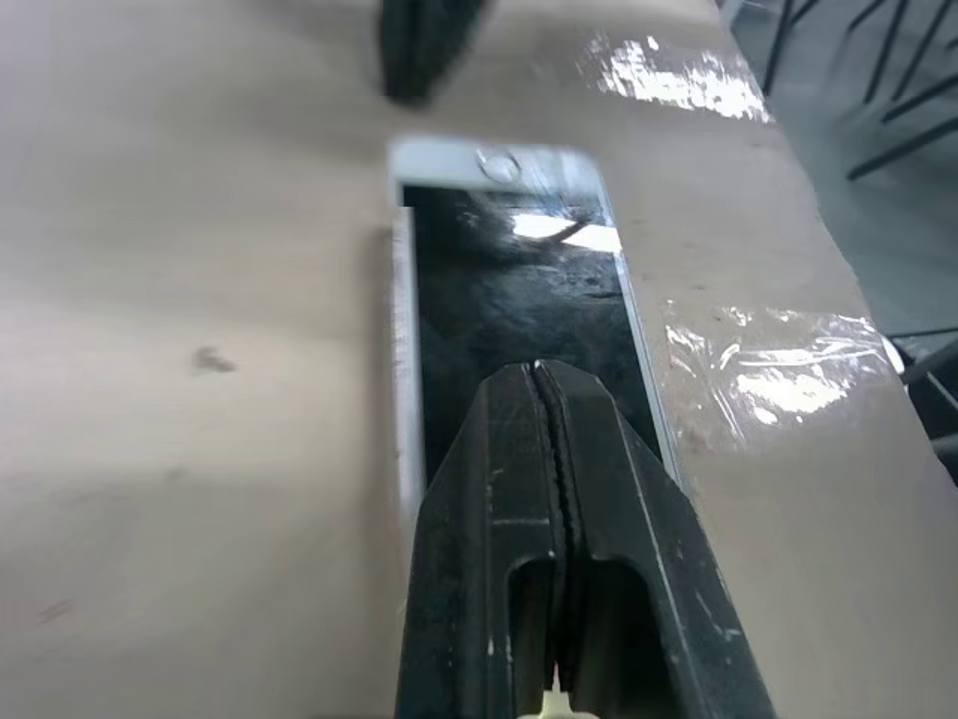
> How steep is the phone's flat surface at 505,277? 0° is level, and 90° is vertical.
3 deg
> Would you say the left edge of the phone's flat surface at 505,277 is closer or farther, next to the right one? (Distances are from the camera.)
closer
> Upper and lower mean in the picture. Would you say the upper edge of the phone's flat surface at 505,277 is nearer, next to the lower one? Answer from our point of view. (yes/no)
no
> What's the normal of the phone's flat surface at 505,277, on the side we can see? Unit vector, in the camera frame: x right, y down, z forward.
x=0.21, y=-0.52, z=-0.83
